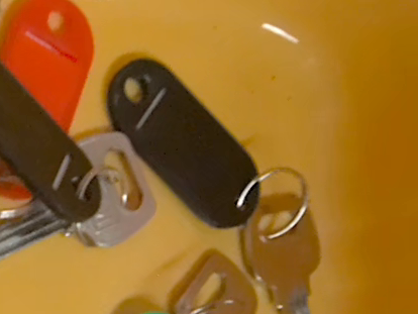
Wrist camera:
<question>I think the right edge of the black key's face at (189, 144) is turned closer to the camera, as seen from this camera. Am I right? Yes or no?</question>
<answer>no</answer>
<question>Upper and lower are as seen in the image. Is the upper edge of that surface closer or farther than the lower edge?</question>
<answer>farther</answer>
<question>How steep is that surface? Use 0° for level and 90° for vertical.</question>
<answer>6 deg</answer>
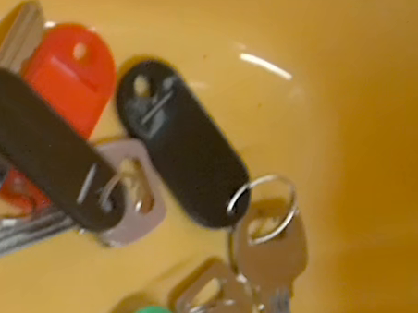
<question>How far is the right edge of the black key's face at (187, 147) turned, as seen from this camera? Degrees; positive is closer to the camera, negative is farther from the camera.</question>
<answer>-32</answer>
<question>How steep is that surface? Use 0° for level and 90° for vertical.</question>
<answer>6 deg</answer>
